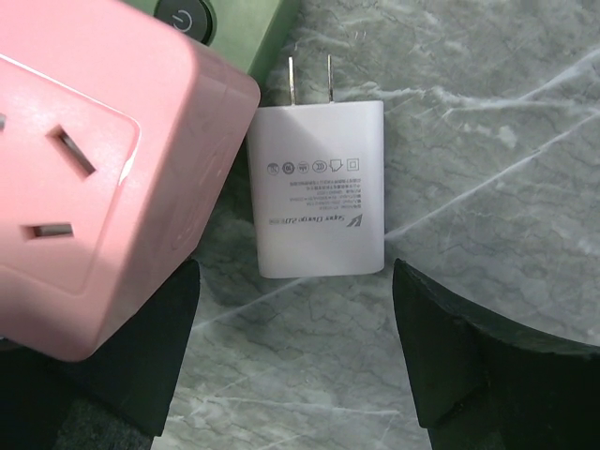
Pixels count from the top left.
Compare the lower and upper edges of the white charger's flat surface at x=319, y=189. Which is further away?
Lower.
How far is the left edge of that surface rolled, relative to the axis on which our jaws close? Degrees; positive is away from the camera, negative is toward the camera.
0
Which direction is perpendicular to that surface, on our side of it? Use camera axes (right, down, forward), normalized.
x=-0.03, y=0.27, z=-0.96
